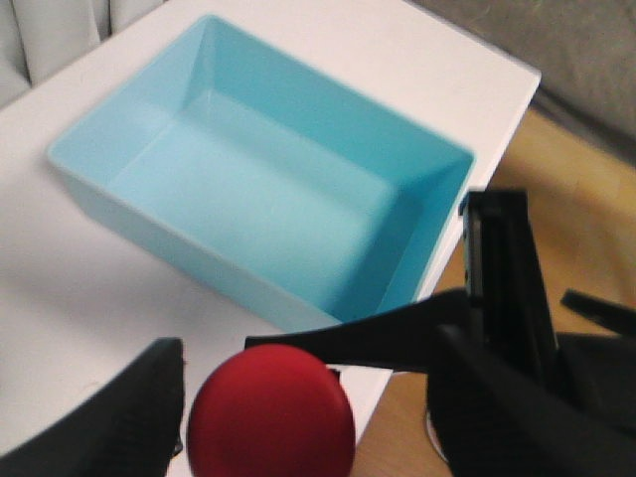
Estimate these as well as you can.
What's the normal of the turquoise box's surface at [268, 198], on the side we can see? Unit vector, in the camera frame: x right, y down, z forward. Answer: (0.22, -0.41, -0.89)
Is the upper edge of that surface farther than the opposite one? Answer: yep
